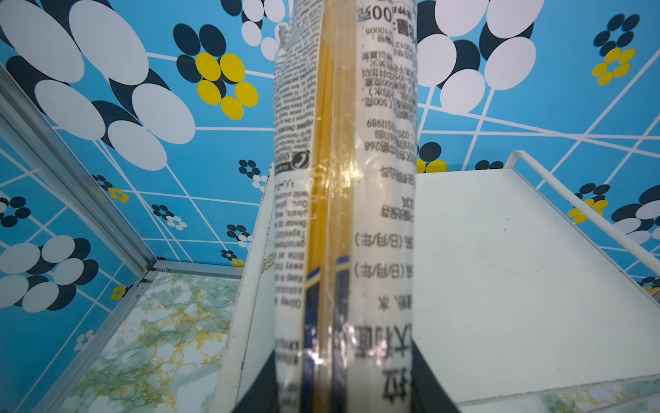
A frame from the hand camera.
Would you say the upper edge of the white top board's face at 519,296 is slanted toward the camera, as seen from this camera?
nope
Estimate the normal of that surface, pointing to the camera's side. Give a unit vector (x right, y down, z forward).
(-0.04, -0.73, -0.68)
